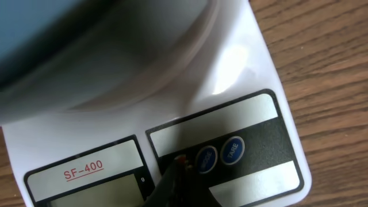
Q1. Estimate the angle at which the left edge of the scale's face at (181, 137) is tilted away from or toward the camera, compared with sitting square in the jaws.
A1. Away from the camera by 3°.

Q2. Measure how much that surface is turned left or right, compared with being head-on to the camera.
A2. Left by 4°.

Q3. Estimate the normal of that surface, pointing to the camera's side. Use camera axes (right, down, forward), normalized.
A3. [-0.06, 0.02, -1.00]

